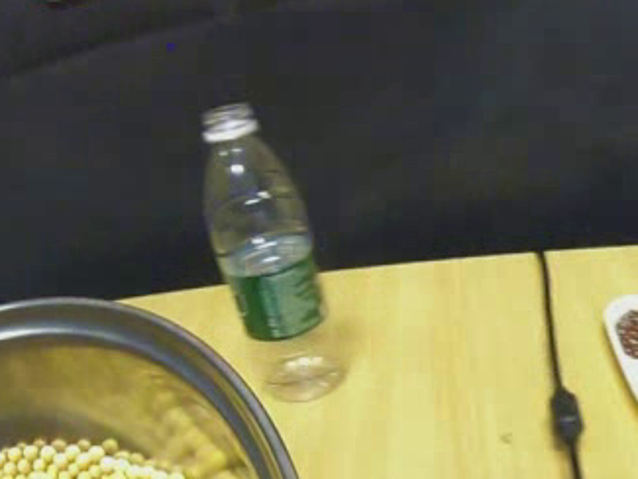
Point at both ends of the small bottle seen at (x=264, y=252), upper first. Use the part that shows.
(x=224, y=106) and (x=308, y=399)

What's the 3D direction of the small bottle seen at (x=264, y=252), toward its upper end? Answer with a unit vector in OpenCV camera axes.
x=-0.21, y=-0.94, z=-0.26

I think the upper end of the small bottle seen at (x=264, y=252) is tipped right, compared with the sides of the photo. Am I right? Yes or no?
no

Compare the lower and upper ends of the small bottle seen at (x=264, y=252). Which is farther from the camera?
lower

